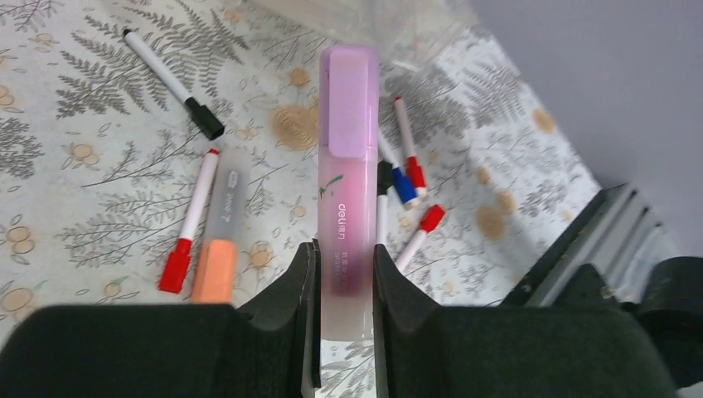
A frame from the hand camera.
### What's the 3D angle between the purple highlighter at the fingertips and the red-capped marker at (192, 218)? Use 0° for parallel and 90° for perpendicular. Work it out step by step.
Ends: lower (345, 340); upper (350, 45)
Axis, upper to lower (right, down, forward): x=-0.02, y=1.00, z=0.08
Other ends: upper (215, 149); lower (168, 291)
Other axis, lower to upper: x=0.07, y=-0.86, z=0.50
Result: 35°

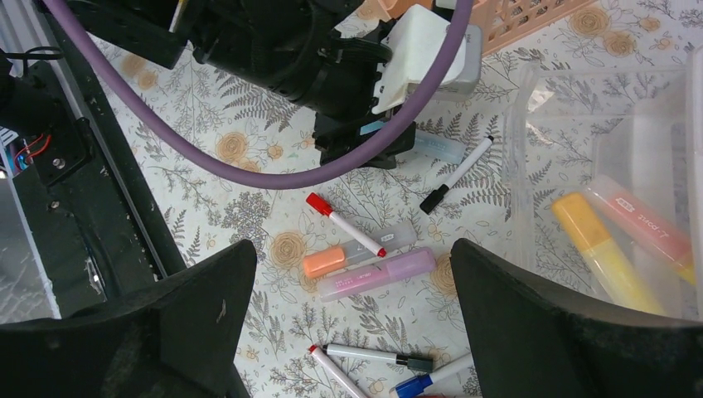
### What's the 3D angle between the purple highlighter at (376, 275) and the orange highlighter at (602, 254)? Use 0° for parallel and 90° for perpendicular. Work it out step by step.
Ends: left (319, 293); right (433, 256)
Axis, right to left (right, down, forward): x=-0.93, y=0.33, z=0.16
Other ends: upper (562, 197); lower (650, 320)
Other axis, lower to upper: x=-0.44, y=-0.85, z=0.30
Result: 80°

